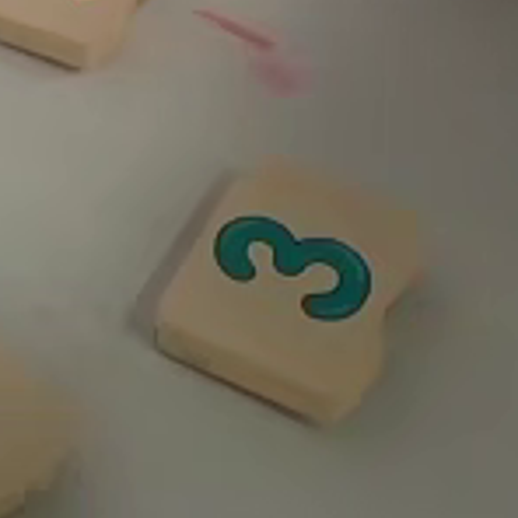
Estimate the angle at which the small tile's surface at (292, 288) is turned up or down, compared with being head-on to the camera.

45 degrees up

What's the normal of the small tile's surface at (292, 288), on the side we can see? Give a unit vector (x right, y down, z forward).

x=0.22, y=-0.70, z=-0.68

